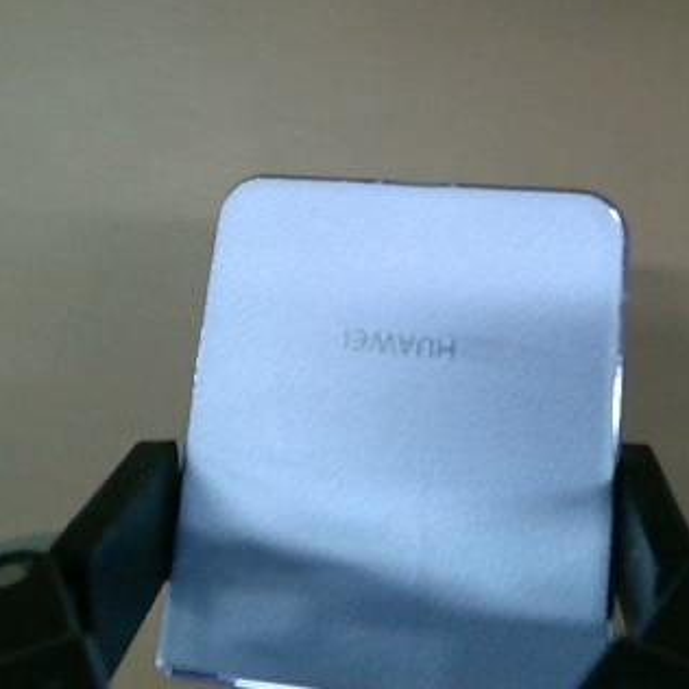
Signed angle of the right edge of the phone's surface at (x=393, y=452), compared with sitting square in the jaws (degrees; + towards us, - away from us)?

8

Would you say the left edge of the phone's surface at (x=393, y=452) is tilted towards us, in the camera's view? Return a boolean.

False

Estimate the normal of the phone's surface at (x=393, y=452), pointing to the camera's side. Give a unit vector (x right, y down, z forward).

[-0.27, -0.03, -0.96]

